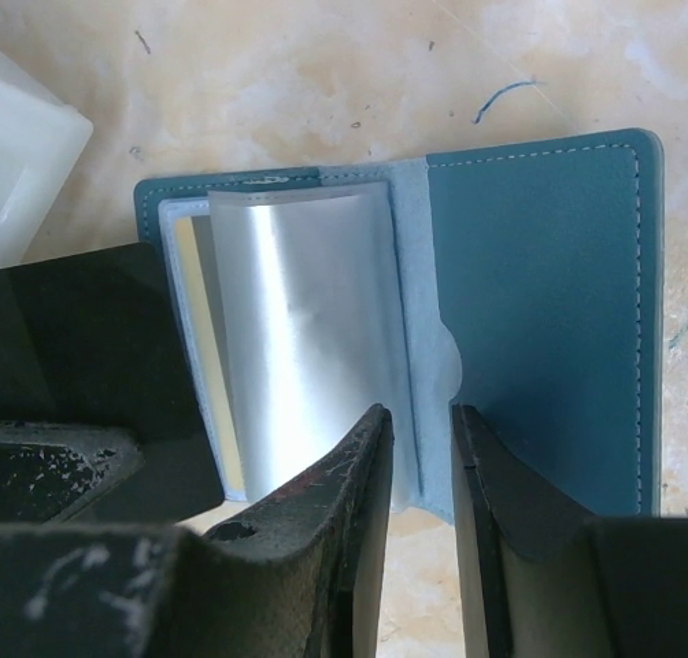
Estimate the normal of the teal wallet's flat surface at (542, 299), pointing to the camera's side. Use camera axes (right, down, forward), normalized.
[-0.83, 0.22, -0.52]

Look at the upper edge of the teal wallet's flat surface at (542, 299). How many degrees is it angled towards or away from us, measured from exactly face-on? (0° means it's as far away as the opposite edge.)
towards us by 13°

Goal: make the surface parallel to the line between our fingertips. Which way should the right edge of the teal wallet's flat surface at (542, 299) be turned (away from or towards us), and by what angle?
turn it away from us by 48°

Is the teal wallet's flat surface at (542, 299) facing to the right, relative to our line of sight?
nope

